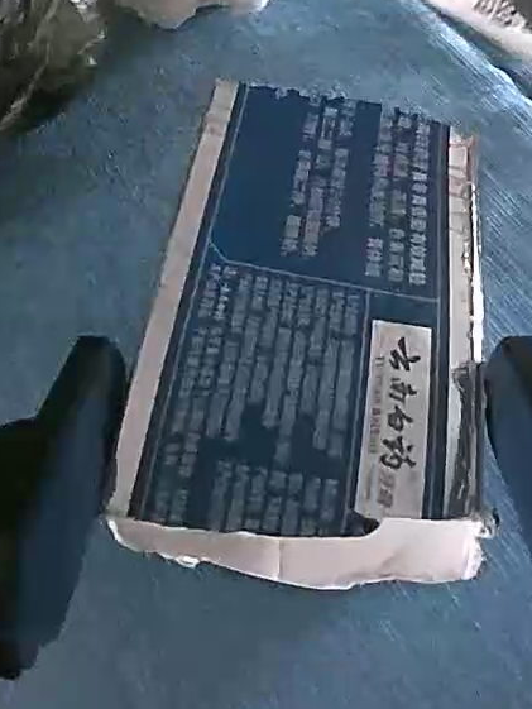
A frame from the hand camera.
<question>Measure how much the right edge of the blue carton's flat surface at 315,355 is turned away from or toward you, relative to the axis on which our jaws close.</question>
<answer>4° away from me</answer>
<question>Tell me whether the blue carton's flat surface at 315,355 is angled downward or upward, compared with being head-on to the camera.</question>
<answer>Upward</answer>
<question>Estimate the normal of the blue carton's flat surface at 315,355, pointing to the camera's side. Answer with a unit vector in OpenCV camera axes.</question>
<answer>x=0.04, y=-0.48, z=-0.88</answer>
